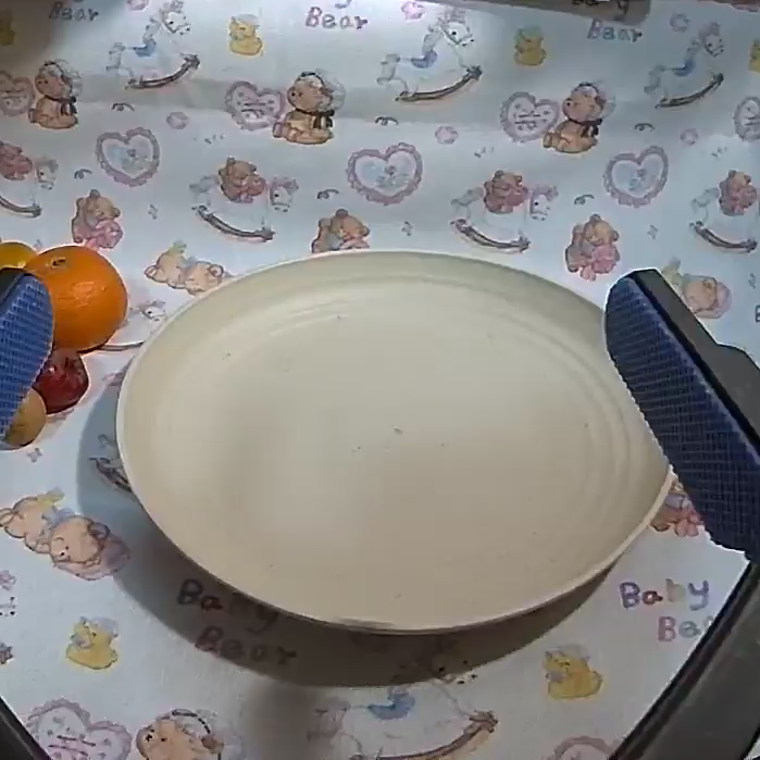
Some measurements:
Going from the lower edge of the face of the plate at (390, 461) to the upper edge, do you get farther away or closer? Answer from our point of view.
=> Farther away.
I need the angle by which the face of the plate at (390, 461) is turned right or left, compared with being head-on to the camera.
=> 4° right.
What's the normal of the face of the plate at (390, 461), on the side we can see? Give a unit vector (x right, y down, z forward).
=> [0.05, -0.73, -0.68]
